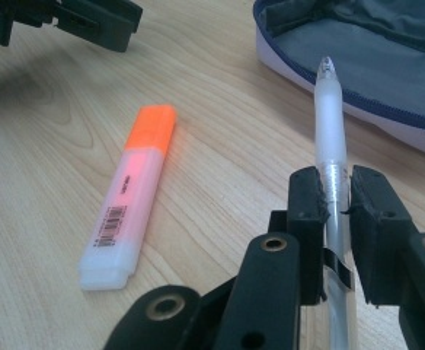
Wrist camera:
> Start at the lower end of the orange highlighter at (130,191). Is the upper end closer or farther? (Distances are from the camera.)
Farther.
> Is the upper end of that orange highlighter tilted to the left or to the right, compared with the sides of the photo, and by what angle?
Right by 19 degrees.
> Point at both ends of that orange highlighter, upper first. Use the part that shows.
(161,102) and (97,291)
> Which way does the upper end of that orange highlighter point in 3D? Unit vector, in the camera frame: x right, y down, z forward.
(0.12, -0.80, 0.58)
